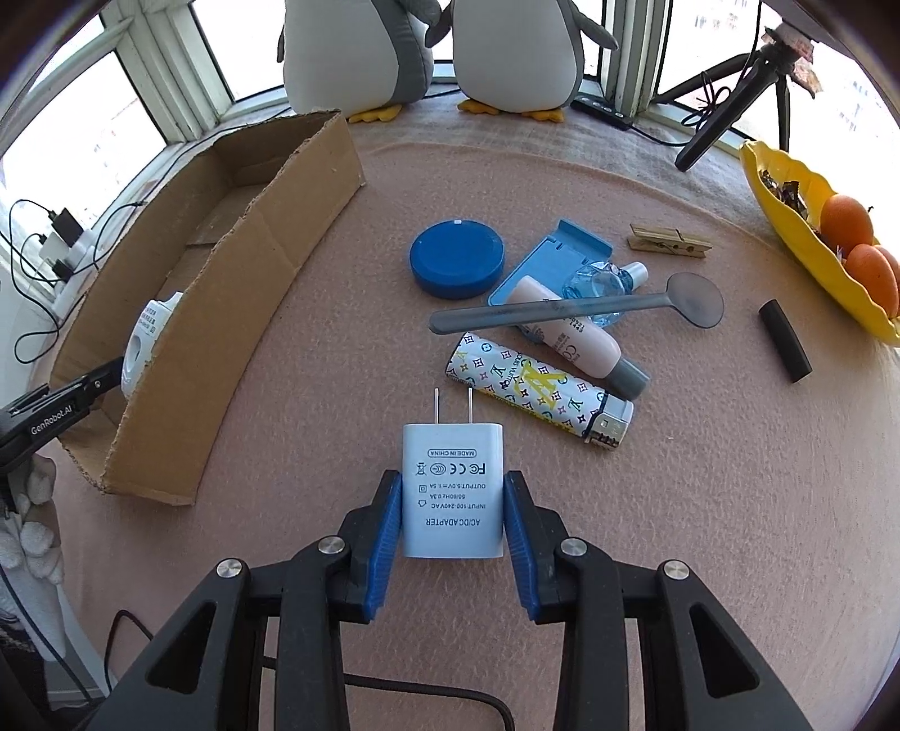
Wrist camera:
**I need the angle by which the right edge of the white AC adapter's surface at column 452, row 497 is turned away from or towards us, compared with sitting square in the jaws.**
2° towards

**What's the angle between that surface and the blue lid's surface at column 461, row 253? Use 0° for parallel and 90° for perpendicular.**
8°

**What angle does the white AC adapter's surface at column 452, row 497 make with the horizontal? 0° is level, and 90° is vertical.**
9°

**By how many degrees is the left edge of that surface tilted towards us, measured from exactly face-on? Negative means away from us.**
-2

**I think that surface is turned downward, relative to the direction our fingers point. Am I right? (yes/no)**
no

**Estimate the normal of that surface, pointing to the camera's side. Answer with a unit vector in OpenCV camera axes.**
[-0.04, -0.30, -0.95]

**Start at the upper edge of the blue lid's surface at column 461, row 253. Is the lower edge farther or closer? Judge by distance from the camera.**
closer

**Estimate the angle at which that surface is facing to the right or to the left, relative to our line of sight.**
5° left

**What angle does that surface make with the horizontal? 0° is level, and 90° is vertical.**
1°

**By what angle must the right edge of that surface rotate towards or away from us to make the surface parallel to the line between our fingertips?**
turn it 5° away from us

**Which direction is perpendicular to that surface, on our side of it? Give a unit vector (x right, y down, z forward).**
[-0.10, -0.42, -0.90]

